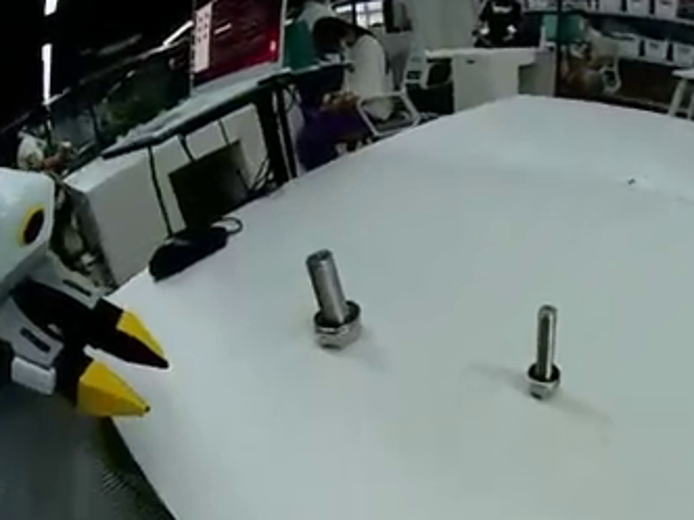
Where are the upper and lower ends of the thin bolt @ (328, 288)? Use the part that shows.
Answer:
(317, 251) and (339, 325)
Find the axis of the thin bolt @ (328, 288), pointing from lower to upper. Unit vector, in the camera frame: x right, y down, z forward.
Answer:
[-0.24, -0.87, -0.42]
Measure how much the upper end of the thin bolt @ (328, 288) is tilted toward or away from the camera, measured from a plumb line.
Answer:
away from the camera by 2 degrees
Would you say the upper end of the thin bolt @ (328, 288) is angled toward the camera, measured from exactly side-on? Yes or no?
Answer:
yes
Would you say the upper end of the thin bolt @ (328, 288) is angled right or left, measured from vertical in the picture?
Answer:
left
